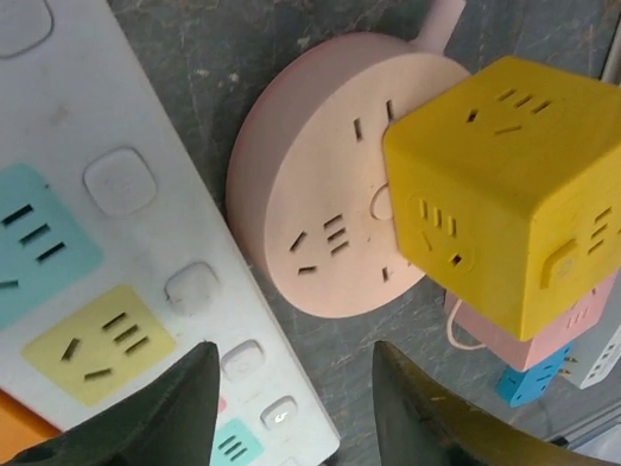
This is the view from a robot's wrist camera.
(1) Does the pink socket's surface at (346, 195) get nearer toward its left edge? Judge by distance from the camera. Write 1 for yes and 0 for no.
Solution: 1
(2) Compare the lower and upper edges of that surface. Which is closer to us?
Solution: the upper edge
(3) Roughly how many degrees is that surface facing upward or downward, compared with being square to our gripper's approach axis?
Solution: upward by 12 deg
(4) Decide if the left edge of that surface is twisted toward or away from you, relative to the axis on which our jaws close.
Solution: toward me
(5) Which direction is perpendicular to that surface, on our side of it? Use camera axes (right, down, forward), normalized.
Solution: (0.53, 0.46, -0.72)
